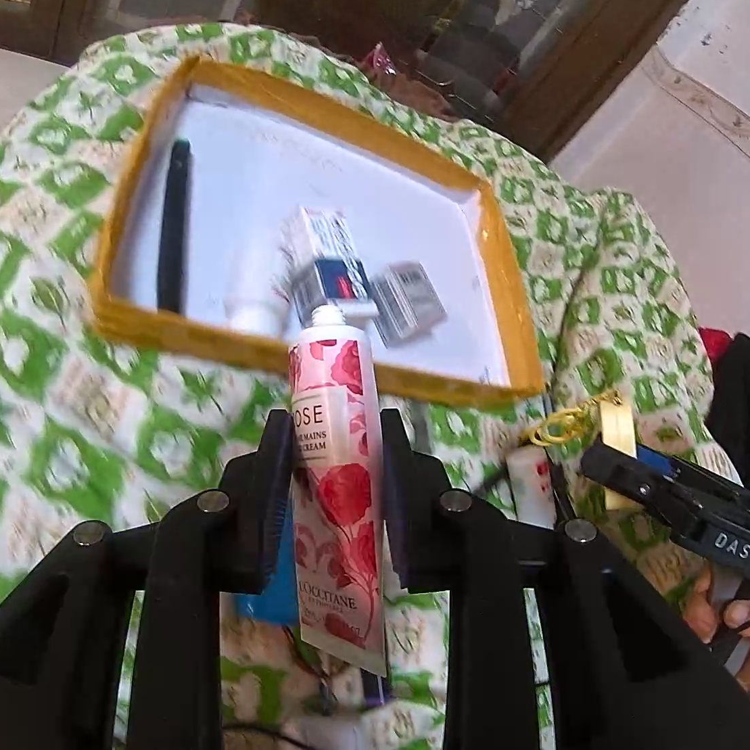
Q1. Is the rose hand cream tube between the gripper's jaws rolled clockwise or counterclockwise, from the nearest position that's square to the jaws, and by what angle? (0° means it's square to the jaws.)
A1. 1° counterclockwise.

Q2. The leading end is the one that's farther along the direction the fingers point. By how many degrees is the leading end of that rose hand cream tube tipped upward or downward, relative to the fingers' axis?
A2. 54° upward.

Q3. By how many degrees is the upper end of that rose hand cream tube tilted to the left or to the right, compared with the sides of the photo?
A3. 1° to the left.

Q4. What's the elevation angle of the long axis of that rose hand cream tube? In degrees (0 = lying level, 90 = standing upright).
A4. 14°.

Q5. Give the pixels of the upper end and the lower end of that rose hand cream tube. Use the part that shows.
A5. 334,304 and 341,678

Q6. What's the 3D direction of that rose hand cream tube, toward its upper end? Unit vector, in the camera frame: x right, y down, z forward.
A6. x=-0.05, y=-0.98, z=0.21

